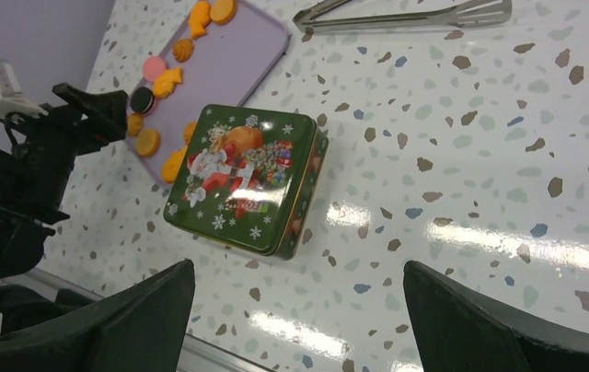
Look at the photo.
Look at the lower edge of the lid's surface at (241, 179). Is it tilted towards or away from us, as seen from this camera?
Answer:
towards us
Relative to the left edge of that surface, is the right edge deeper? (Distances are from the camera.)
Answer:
no
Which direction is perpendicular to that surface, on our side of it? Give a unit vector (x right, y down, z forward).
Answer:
(-0.39, -0.30, -0.87)
